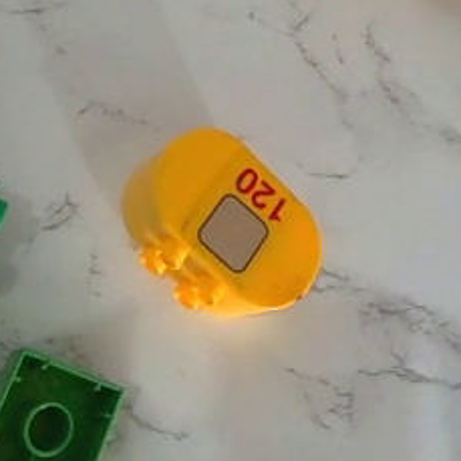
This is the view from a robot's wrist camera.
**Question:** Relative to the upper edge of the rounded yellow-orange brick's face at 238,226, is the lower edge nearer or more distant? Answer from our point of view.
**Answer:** Nearer

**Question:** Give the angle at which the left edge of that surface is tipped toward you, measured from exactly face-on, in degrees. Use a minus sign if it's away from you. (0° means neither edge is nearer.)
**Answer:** 24

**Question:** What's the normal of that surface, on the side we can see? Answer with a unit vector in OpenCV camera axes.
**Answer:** x=0.40, y=-0.16, z=-0.90

